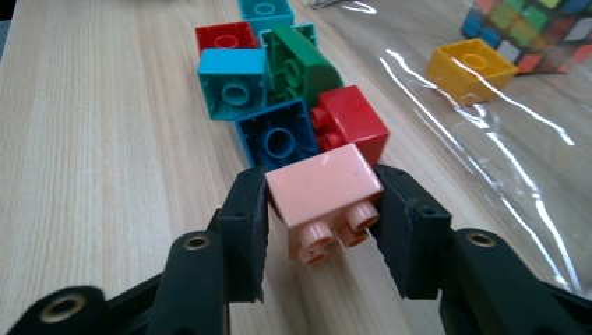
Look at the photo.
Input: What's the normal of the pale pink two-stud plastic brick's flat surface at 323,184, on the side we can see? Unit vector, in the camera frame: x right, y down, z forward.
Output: (0.05, -0.53, -0.85)
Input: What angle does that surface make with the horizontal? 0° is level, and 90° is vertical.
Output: 3 degrees.
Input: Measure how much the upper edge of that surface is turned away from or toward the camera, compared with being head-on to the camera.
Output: 29 degrees away from the camera.
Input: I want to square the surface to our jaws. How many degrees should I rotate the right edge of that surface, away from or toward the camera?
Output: Turn it 2 degrees toward the camera.
